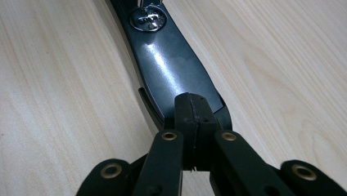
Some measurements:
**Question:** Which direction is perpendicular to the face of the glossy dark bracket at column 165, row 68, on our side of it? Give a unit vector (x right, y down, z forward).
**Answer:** [0.21, -0.31, -0.93]

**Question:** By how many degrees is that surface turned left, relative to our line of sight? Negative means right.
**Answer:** -11

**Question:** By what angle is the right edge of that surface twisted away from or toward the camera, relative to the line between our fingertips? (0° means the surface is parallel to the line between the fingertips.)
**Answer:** 12 deg away.

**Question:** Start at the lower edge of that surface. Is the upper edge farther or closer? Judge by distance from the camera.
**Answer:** Farther.

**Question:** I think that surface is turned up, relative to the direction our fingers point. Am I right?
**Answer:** Yep.

